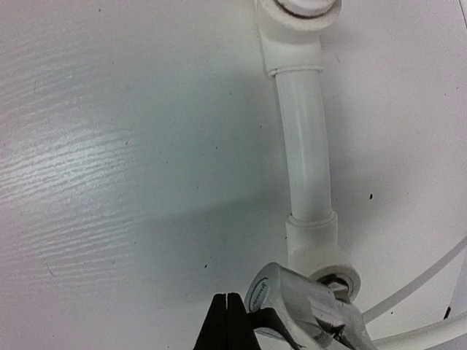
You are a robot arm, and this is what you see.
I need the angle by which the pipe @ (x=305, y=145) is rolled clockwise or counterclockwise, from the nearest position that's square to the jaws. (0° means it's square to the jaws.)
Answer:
9° CCW
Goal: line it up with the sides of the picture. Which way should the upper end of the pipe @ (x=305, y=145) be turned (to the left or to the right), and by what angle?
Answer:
Turn it 7° right
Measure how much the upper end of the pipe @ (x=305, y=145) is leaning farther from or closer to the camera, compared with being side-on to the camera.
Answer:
8° closer
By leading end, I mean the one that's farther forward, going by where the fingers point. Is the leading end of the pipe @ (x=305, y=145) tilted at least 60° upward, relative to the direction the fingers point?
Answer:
Yes
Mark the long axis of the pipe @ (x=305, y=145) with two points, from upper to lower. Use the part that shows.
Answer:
(x=294, y=70) and (x=312, y=221)
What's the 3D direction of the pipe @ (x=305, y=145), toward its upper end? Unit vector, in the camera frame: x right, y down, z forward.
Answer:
[-0.16, -0.97, -0.20]
